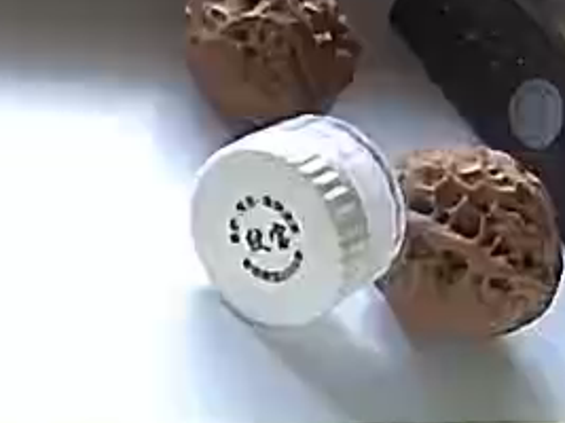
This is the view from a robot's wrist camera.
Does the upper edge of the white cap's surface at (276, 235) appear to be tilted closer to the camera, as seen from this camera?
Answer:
Yes
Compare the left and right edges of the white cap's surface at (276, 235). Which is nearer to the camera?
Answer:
Right
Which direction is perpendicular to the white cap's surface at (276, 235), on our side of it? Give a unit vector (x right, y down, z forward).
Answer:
[-0.53, 0.28, -0.80]
